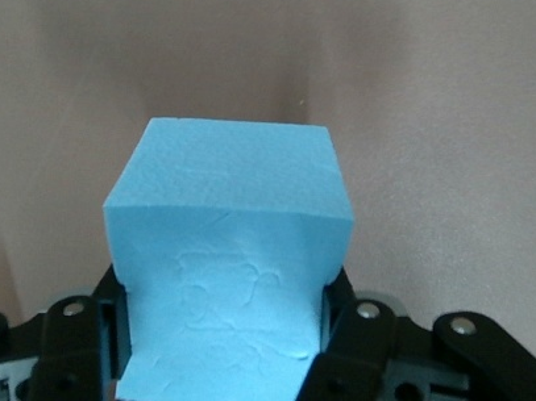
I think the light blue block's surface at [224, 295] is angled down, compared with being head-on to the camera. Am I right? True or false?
True.

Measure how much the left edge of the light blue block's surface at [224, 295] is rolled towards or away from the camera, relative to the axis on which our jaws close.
Away by 2°.

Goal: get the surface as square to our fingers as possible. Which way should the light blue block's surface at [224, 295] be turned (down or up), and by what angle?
Turn it up by 11°.

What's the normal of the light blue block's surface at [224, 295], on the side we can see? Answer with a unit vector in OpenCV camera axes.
x=-0.02, y=0.47, z=-0.88

